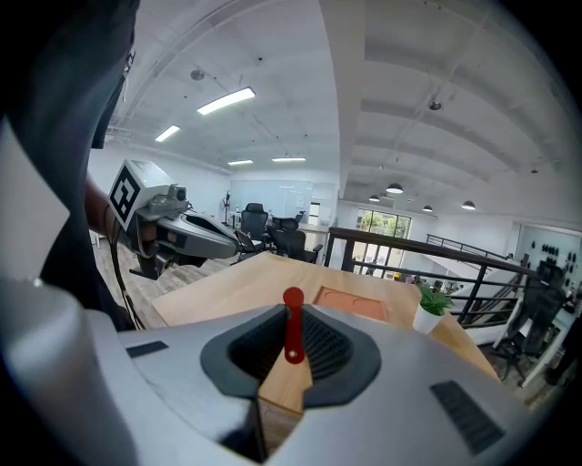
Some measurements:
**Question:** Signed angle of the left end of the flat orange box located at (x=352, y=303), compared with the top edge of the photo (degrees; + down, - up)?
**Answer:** -15

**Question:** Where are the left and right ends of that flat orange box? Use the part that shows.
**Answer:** (x=316, y=292) and (x=391, y=313)

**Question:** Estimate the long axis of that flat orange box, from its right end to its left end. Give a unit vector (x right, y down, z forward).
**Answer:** [-0.90, -0.19, 0.40]

